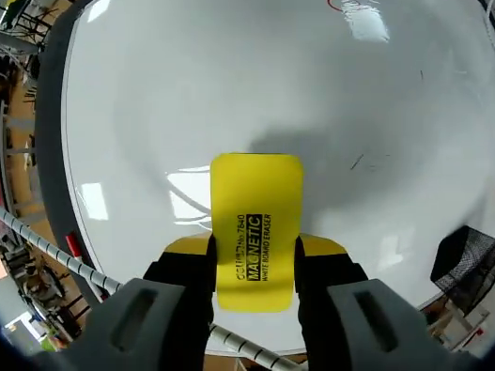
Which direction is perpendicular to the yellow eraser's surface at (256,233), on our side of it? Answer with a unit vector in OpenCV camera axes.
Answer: (-0.02, 0.12, -0.99)
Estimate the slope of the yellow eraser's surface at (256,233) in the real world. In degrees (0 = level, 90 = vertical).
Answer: 7 degrees.
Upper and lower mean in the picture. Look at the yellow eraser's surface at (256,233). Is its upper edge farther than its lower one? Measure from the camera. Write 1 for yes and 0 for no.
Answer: 0
